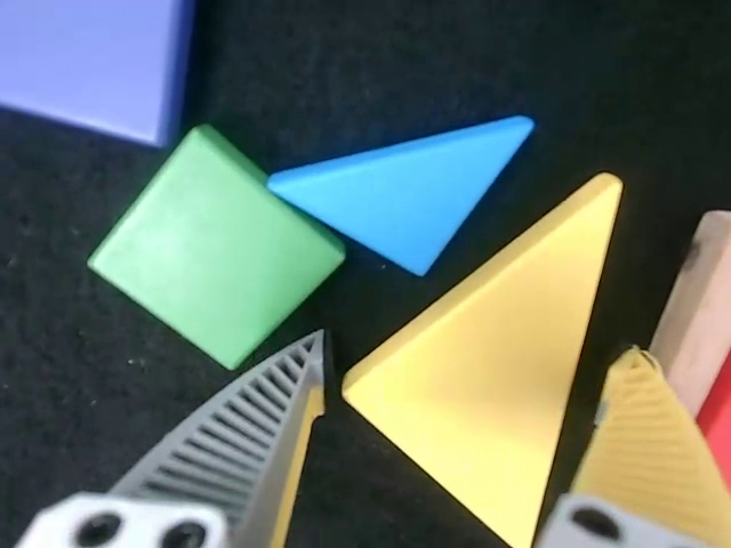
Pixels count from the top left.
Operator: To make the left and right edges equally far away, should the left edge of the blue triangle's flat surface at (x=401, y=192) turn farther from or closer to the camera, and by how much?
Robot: turn it farther from the camera by 4 degrees
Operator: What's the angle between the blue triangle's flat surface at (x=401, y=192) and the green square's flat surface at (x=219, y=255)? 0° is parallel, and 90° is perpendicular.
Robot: 0 degrees
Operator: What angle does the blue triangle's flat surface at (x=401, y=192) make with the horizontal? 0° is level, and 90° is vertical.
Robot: 2 degrees
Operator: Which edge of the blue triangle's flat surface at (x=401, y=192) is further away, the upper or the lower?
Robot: lower
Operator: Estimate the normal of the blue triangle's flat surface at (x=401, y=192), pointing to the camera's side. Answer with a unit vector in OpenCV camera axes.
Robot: (0.01, 0.39, -0.92)
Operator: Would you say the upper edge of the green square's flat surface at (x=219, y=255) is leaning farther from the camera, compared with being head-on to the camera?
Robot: no
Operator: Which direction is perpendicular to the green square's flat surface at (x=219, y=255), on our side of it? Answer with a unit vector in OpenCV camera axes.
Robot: (0.01, 0.40, -0.92)
